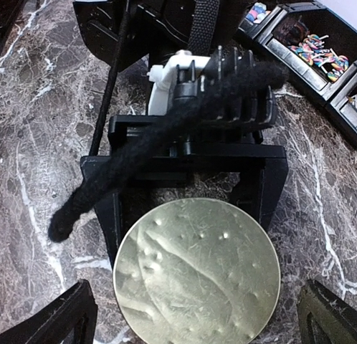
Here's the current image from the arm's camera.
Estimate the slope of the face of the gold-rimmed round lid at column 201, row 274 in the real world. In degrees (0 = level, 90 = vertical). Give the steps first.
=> Normal (right, down, forward): x=0.04, y=-0.50, z=-0.86
Up: x=0.12, y=-0.44, z=-0.89
Result: 6°
